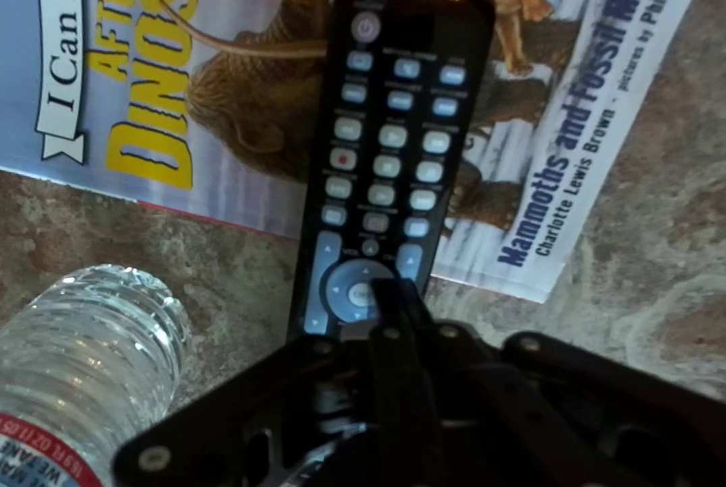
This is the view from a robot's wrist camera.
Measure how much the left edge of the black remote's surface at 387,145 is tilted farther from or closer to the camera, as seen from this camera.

Closer by 4 deg.

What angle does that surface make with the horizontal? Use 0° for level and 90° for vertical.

4 deg.

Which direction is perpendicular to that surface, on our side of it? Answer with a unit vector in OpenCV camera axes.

[0.03, 0.31, -0.95]

